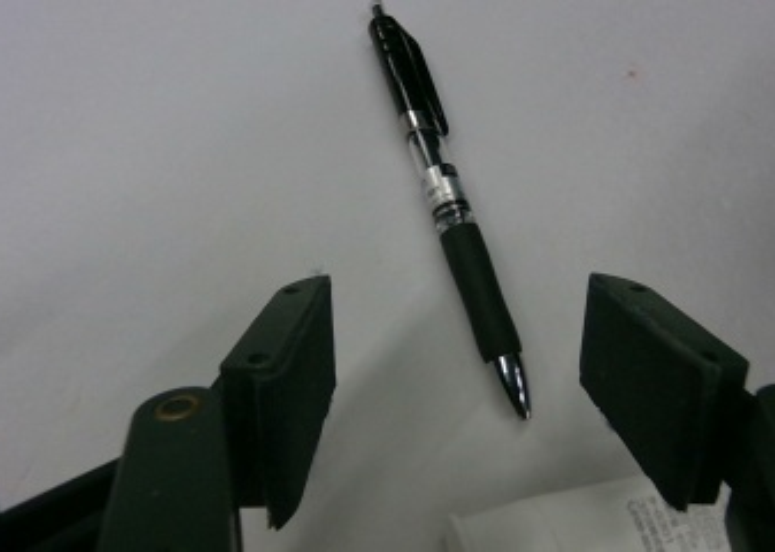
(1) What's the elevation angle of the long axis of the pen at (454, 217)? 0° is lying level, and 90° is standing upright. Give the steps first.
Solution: Ends: upper (381, 1); lower (522, 419)
Axis, lower to upper (right, down, forward): x=-0.23, y=-0.88, z=0.41
Up: x=0.02, y=-0.40, z=-0.91
Result: 1 deg
